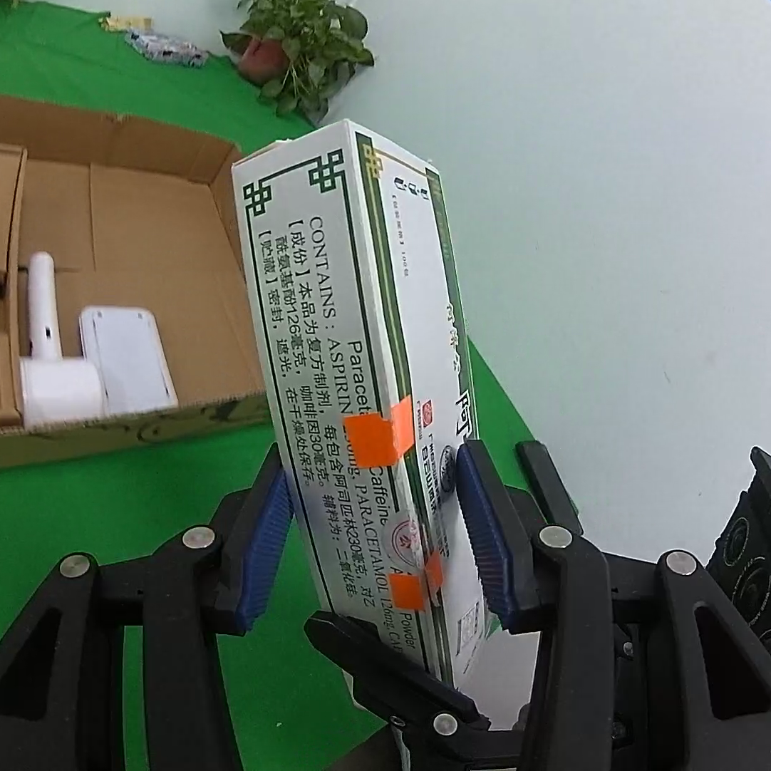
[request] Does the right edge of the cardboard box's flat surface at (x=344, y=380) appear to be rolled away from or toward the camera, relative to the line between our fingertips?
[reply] toward
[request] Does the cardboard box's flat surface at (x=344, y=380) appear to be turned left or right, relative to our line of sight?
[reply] left
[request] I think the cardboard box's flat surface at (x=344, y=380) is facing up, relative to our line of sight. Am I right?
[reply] nope
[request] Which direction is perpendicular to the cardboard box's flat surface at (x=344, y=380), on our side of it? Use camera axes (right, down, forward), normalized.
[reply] [-0.41, 0.24, -0.88]
